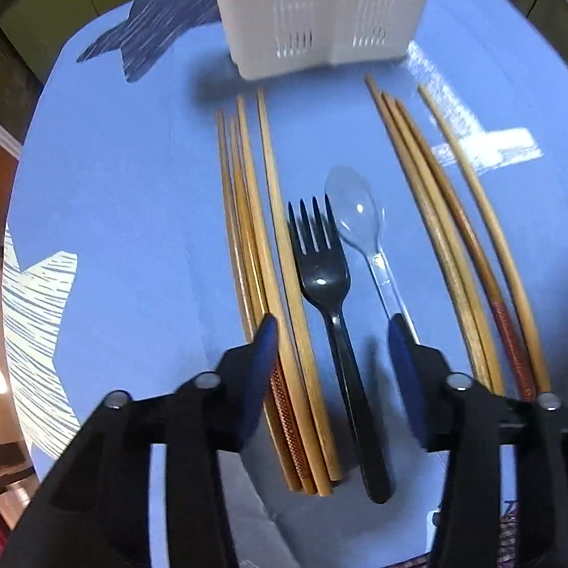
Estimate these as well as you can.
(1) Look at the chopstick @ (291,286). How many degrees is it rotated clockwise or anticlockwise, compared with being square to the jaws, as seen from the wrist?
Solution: 15 deg anticlockwise
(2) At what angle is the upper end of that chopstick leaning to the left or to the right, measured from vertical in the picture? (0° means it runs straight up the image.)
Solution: 11 deg left
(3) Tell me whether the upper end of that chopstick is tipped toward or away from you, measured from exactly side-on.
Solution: Away
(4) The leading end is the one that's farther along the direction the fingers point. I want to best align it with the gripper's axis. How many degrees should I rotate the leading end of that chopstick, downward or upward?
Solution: Turn it 58 deg down
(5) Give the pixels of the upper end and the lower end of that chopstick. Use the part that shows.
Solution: (259,87) and (337,480)
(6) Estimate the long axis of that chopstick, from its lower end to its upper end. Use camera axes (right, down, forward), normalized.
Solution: [-0.18, -0.96, 0.19]
